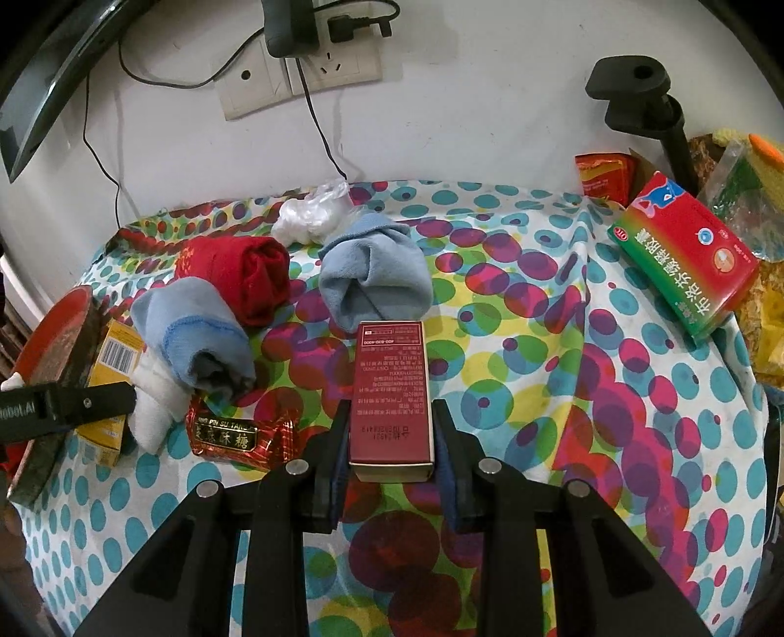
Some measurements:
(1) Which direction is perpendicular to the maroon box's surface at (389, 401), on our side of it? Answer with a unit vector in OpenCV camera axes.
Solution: (-0.02, -0.65, -0.76)
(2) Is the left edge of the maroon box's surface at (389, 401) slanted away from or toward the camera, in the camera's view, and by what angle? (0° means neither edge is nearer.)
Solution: 2 deg away
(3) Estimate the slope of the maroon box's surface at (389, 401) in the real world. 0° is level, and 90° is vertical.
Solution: 6 deg
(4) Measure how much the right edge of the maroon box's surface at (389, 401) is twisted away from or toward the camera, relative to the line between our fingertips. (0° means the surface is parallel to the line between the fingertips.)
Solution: 2 deg toward
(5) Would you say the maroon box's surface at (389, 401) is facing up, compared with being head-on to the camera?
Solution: Yes
